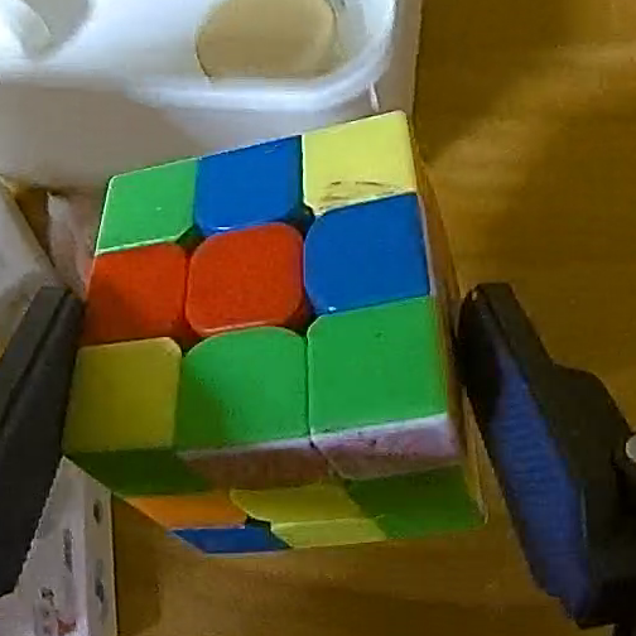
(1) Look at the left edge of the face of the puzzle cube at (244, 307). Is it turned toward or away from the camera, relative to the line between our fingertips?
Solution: Away from the camera.
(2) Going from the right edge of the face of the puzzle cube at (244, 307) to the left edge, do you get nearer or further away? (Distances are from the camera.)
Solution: Further away.
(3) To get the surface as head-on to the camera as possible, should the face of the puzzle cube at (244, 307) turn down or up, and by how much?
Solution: Turn it down by 32 degrees.
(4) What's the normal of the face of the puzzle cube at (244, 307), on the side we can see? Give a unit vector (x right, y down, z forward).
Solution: (-0.24, -0.49, -0.84)
